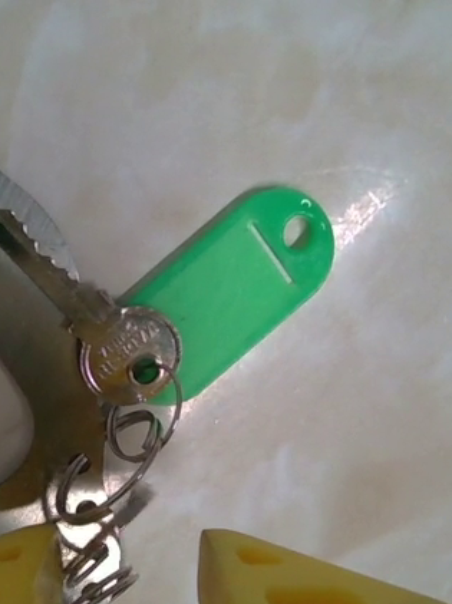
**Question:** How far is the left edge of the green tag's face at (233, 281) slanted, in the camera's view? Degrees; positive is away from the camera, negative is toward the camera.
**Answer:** -24

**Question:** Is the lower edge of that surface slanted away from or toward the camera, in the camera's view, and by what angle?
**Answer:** Away from the camera by 8°

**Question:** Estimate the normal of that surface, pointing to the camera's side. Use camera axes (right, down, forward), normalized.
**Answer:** (0.39, 0.16, -0.91)

